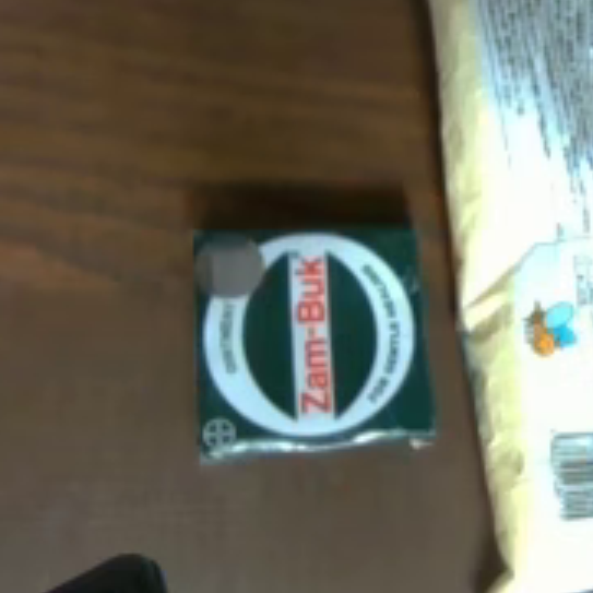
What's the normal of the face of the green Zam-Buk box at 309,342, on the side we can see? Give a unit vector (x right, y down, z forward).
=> [0.04, -0.12, -0.99]
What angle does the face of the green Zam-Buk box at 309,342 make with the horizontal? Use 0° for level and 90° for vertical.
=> 2°
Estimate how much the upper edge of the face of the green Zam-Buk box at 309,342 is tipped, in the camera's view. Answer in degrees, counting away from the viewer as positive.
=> 5
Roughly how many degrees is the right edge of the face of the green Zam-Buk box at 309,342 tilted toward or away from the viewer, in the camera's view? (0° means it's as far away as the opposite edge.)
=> away by 3°
